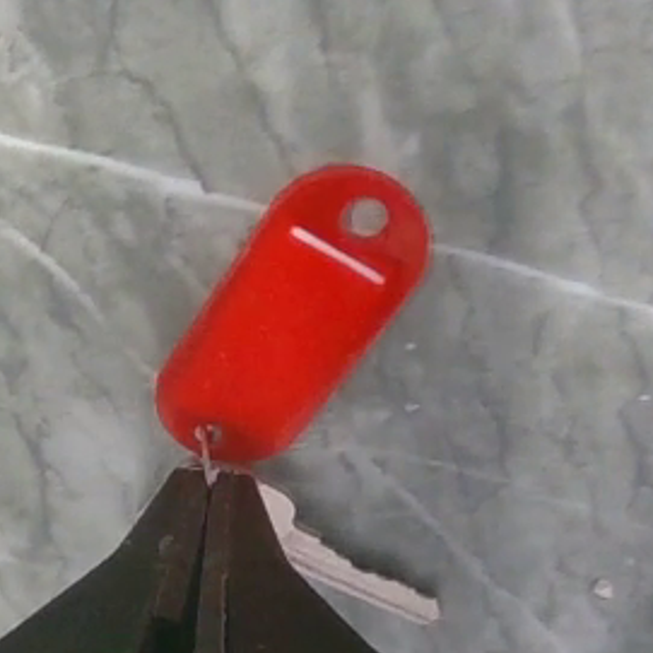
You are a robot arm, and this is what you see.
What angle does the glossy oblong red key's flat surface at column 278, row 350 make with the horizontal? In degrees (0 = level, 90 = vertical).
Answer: 2°.
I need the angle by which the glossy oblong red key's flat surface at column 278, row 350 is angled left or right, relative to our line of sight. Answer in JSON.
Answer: {"direction": "left", "degrees": 7}
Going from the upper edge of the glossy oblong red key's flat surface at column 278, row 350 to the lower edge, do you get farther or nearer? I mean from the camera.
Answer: Farther.
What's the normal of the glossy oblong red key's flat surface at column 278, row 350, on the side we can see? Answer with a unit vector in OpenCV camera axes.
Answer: [-0.06, 0.50, -0.86]
